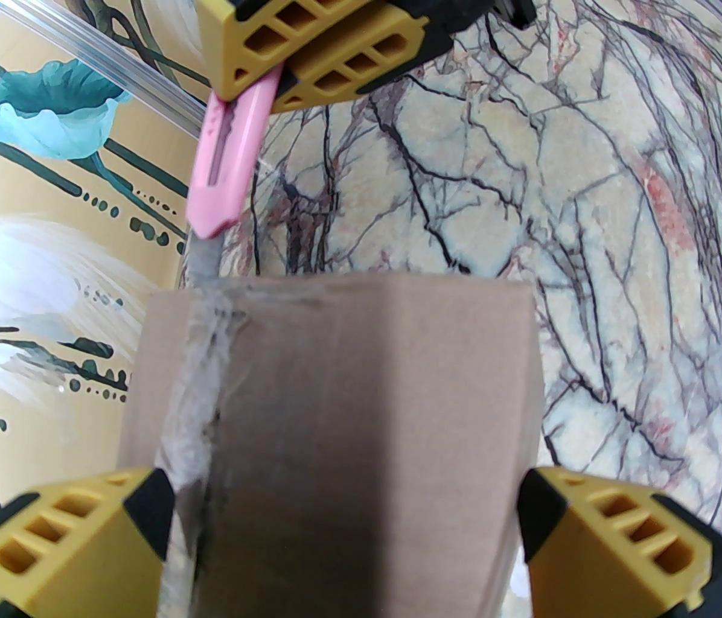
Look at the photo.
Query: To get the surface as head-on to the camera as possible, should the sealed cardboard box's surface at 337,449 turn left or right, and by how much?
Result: turn it 23° right
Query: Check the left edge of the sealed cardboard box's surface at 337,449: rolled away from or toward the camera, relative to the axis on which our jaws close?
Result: away
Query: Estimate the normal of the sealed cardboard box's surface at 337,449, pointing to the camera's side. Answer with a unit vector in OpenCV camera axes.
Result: (-0.33, -0.38, -0.86)
